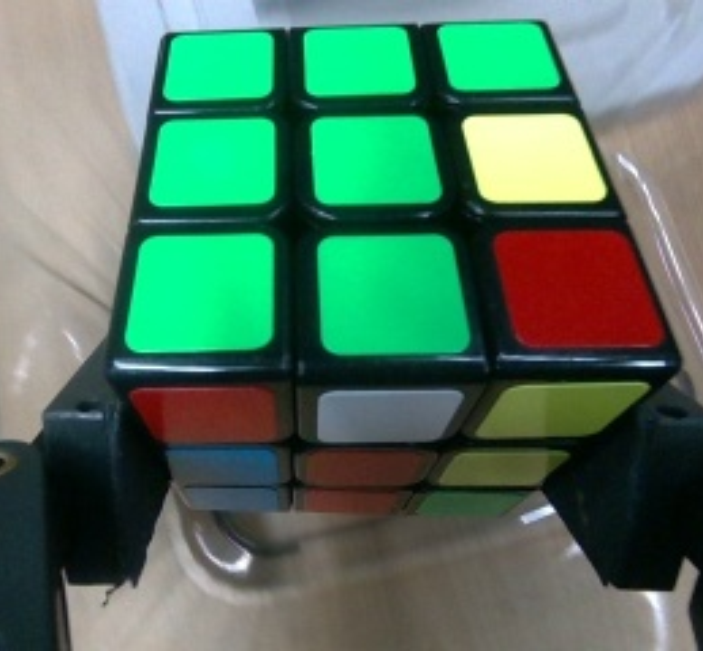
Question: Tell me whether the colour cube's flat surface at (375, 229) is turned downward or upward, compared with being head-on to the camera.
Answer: Up.

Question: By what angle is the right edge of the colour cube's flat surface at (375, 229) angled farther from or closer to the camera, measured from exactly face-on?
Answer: Farther by 6°.

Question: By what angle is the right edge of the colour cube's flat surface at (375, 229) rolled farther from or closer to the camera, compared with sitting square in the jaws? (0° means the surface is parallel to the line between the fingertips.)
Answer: Closer by 3°.

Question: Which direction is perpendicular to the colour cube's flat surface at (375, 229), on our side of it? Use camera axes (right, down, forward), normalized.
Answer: x=0.05, y=-0.44, z=-0.89

